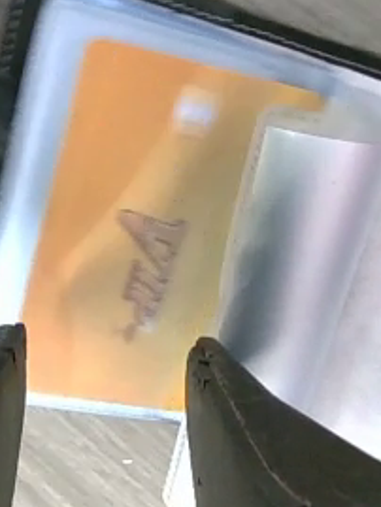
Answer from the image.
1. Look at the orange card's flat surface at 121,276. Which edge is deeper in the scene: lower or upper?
the lower edge
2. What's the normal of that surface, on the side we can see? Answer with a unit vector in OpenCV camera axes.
(-0.03, 0.27, -0.96)
